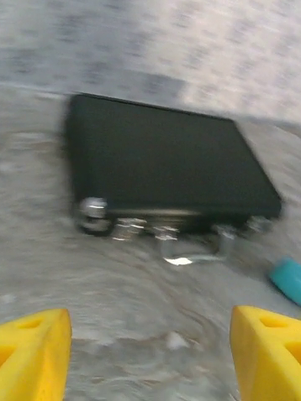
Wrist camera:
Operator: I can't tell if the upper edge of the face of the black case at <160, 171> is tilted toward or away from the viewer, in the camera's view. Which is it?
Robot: Away from the viewer.
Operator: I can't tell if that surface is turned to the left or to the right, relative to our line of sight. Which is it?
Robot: To the right.
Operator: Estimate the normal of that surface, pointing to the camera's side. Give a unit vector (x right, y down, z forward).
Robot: x=0.38, y=-0.60, z=-0.71
